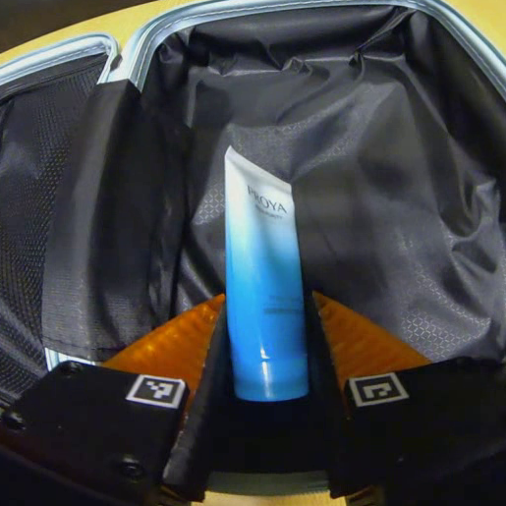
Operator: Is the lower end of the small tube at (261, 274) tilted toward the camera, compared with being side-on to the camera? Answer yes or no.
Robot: yes
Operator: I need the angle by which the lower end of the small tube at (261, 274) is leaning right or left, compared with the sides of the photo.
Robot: right by 4°
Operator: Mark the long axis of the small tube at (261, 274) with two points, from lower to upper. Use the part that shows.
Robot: (272, 401) and (254, 145)
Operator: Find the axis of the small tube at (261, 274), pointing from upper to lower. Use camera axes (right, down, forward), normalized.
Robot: (0.04, 0.91, -0.40)
